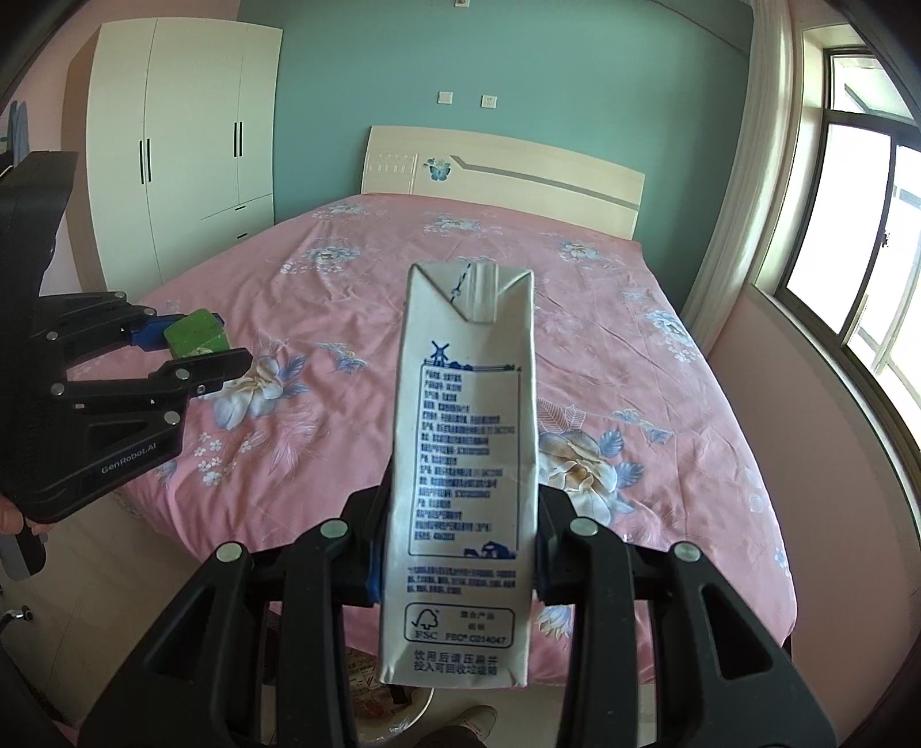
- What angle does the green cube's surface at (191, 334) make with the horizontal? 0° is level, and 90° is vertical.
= 10°.
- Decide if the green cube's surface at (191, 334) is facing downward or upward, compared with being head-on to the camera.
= Upward.
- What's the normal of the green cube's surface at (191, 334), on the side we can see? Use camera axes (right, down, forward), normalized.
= (0.23, -0.67, -0.71)
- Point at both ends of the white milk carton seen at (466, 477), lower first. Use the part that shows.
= (456, 689) and (473, 261)
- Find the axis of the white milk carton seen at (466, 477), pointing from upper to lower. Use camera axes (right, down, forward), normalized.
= (-0.04, 0.93, -0.38)
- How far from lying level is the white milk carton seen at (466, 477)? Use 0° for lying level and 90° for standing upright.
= 30°.
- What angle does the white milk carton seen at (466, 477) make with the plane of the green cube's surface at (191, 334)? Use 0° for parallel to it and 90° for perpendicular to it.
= 21°.
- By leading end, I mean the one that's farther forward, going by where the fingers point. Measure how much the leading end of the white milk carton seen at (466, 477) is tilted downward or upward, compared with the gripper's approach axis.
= 54° upward.
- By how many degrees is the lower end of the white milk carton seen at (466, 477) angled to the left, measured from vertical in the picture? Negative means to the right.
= 2
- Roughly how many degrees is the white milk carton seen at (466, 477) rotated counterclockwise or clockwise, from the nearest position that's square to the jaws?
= 3° clockwise.
